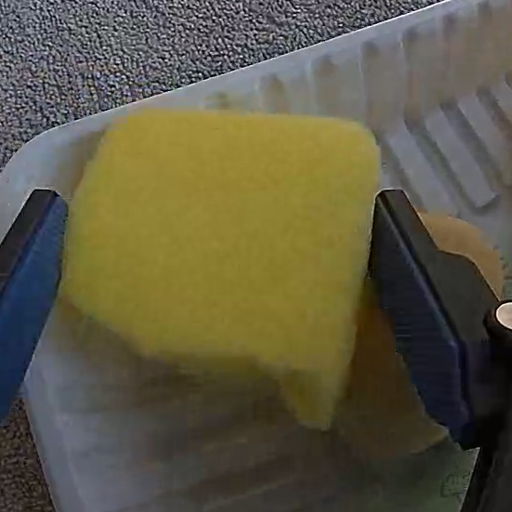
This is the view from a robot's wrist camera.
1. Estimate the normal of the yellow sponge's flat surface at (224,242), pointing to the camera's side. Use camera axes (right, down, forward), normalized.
x=-0.08, y=-0.36, z=-0.93
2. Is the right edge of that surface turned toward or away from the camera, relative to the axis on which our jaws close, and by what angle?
Toward by 9°
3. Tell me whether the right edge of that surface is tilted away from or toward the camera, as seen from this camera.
Toward
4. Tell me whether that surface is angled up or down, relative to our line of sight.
Up
